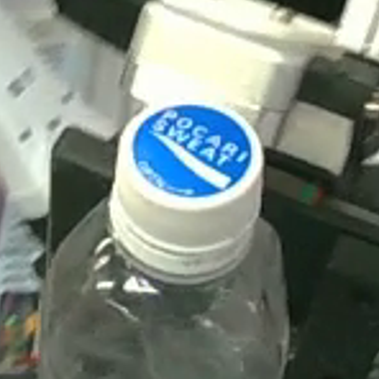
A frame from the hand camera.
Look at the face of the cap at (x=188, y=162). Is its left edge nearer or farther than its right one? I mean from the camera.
nearer
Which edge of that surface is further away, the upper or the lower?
the upper edge
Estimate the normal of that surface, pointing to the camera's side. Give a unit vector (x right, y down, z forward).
[0.12, -0.56, -0.82]
